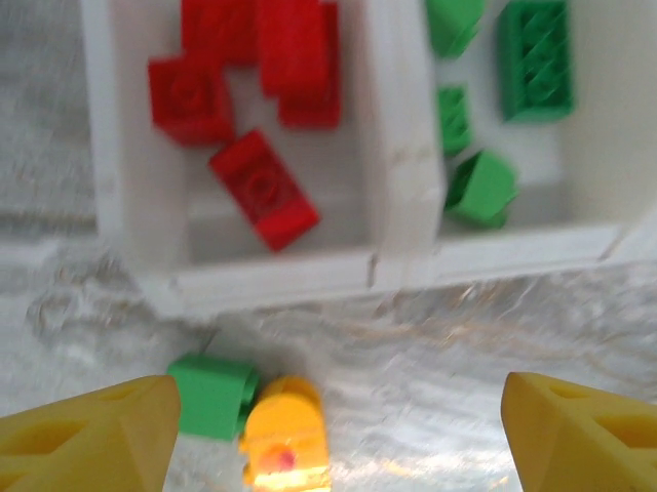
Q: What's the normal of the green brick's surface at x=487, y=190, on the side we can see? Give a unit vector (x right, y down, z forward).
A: (0.11, -0.01, -0.99)
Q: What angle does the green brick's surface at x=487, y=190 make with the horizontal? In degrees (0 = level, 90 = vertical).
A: 5 deg
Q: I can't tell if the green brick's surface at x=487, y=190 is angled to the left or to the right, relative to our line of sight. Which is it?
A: Right
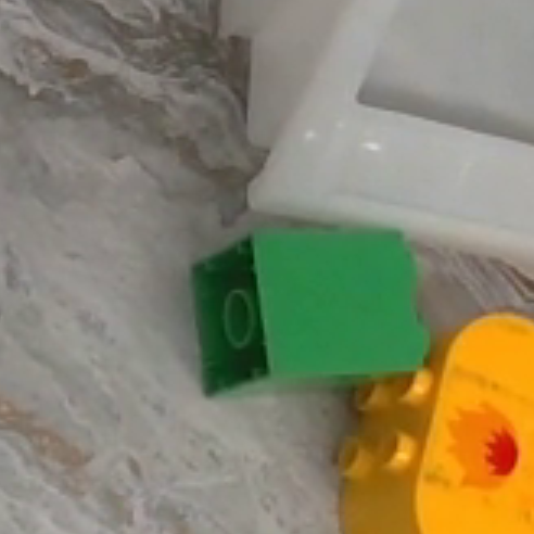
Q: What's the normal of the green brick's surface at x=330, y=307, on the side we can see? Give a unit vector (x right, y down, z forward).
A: (0.47, -0.21, -0.86)
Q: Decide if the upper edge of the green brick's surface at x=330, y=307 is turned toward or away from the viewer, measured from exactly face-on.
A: Away
